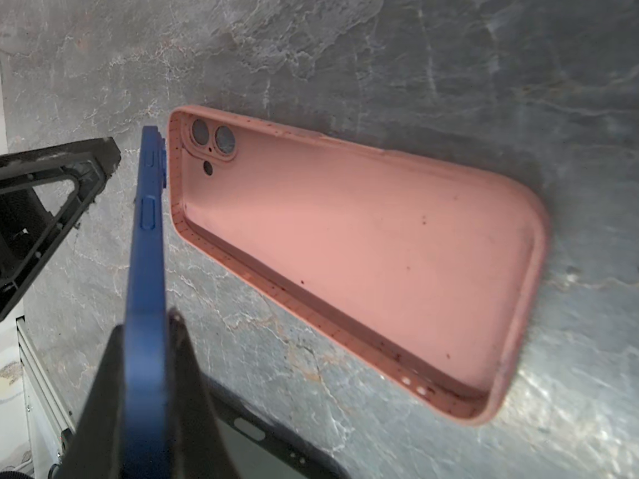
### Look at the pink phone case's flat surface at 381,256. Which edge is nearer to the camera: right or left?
The right edge.

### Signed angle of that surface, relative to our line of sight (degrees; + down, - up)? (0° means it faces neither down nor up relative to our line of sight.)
22

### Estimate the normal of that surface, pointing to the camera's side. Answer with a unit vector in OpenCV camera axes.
x=-0.52, y=0.31, z=-0.80

